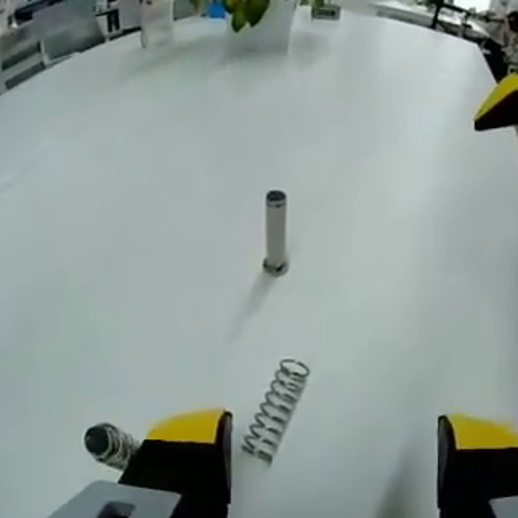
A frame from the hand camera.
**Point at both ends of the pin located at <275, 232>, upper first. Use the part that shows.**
<275, 190> and <276, 275>

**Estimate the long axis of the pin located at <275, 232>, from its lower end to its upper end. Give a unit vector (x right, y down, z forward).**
[-0.05, -0.67, -0.74]

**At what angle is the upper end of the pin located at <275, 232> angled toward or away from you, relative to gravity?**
0 degrees.

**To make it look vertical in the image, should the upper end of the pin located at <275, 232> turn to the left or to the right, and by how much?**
Turn it 1 degree right.

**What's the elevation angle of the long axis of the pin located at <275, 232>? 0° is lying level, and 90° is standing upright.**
89 degrees.

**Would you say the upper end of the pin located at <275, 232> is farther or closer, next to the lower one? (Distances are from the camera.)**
Closer.

